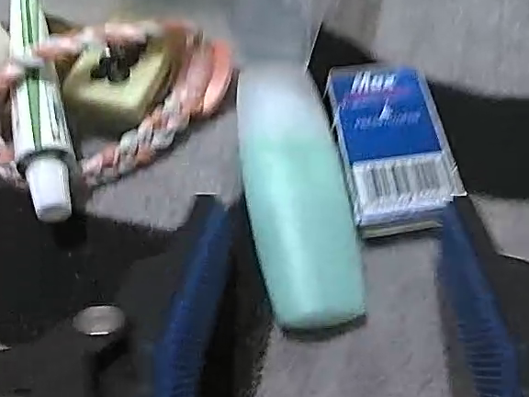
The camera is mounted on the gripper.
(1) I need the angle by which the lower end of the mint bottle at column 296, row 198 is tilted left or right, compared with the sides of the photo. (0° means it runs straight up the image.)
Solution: right by 10°
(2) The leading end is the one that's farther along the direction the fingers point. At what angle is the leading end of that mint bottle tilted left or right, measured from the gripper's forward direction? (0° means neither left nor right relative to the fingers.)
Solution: left by 13°
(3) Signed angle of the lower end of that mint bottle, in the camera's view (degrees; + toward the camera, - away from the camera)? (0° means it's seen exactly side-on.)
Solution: 28
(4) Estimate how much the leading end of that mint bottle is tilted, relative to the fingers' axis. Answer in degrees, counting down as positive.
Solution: -36
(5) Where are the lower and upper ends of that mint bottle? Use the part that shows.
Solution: column 321, row 332 and column 273, row 61
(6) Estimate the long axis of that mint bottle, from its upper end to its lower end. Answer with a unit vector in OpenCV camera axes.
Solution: [0.12, 0.88, -0.45]
